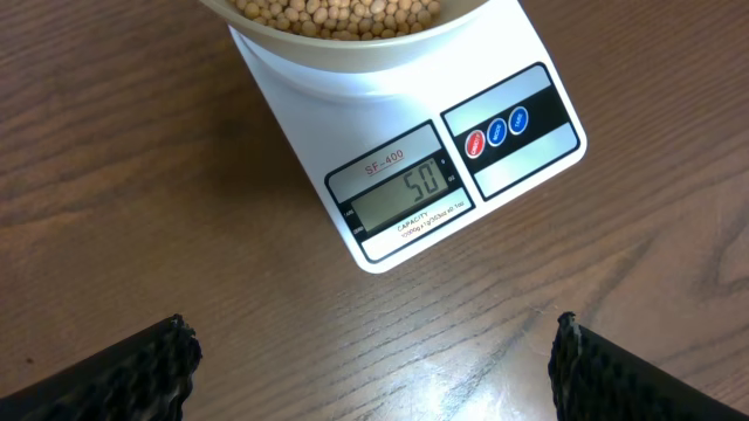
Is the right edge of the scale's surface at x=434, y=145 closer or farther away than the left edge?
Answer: farther away
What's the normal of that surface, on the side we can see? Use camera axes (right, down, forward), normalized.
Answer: [0.07, 0.02, -1.00]
